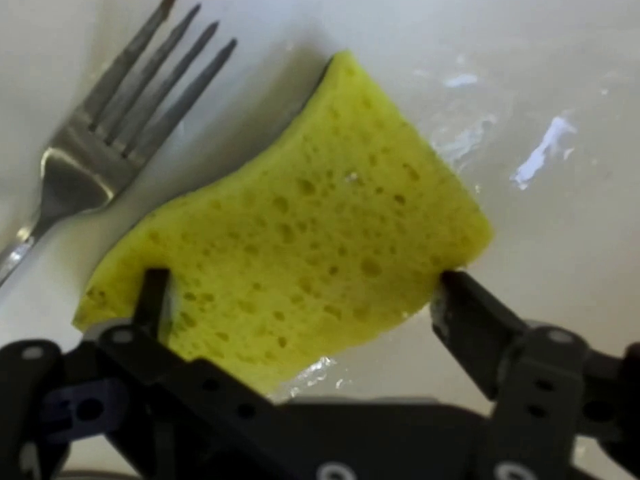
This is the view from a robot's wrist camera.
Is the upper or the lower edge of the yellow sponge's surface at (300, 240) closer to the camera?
upper

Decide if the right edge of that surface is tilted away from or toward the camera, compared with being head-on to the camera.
away

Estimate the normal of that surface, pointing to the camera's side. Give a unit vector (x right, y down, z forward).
x=0.18, y=0.34, z=-0.92

